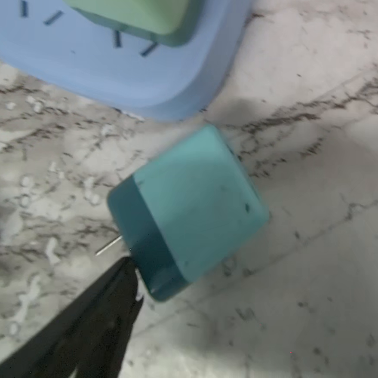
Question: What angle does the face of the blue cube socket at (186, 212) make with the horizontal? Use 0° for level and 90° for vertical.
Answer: 4 degrees

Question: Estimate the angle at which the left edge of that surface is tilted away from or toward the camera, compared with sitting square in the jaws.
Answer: away by 1 degree

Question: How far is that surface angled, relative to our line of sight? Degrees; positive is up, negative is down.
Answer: -4

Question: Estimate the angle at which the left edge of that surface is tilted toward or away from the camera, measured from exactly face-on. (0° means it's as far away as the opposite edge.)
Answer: away by 16 degrees

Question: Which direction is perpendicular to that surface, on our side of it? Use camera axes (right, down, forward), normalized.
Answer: [-0.27, 0.00, -0.96]

